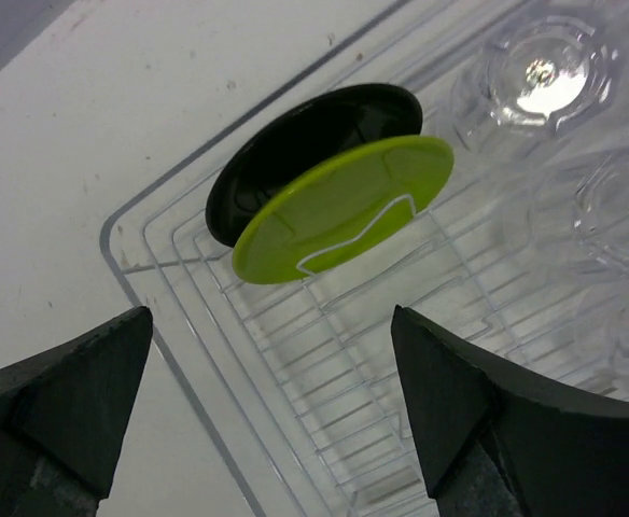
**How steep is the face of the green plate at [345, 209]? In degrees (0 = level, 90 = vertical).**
67 deg

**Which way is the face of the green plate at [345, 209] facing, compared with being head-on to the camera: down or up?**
down

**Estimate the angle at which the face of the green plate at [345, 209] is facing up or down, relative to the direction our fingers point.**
12 deg down

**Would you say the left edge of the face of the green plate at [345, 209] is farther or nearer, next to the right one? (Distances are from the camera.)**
nearer

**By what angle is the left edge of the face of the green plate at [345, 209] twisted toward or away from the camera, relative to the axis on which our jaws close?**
23 deg toward the camera

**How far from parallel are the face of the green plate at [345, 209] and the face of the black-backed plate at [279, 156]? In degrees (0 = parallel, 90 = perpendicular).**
2 deg

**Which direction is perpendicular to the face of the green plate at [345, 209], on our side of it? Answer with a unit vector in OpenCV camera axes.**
[0.41, 0.80, -0.43]

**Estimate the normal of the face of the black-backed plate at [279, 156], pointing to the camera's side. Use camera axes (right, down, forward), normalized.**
[0.39, 0.79, -0.47]

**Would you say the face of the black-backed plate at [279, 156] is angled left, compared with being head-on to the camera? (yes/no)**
no

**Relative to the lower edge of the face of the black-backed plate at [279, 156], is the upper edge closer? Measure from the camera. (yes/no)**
yes

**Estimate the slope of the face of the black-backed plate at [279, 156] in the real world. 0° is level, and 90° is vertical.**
65 deg

